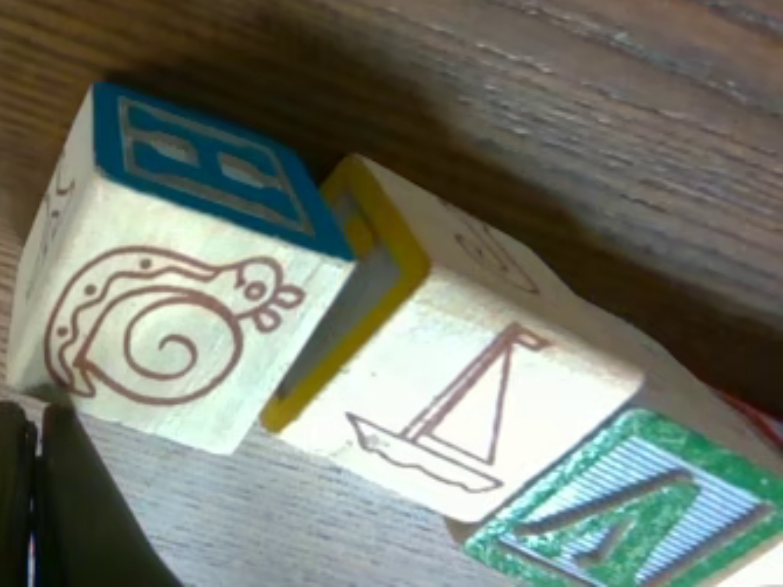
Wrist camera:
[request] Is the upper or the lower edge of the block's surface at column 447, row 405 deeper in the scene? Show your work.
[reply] Normal (right, down, forward): [0.34, 0.54, -0.77]
Result: the lower edge
